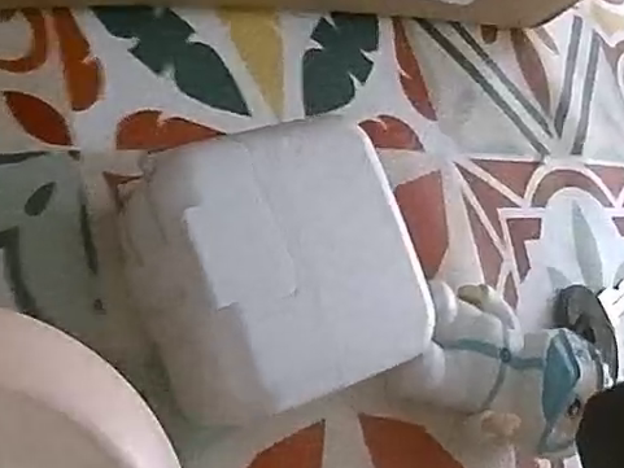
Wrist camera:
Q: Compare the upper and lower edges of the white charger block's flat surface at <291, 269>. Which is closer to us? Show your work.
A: Normal (right, down, forward): x=0.51, y=-0.28, z=-0.81
Result: Lower
